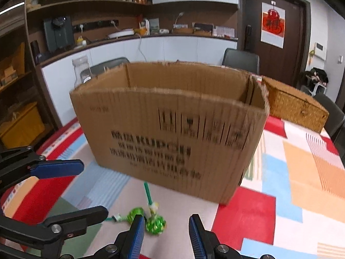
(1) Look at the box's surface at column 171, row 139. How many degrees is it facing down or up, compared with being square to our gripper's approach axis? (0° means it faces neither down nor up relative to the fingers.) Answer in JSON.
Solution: {"direction": "down", "degrees": 39}
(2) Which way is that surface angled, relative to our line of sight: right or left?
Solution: left
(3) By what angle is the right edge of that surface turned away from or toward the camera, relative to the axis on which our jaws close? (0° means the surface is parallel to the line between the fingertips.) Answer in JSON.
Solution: {"direction": "toward", "degrees": 23}
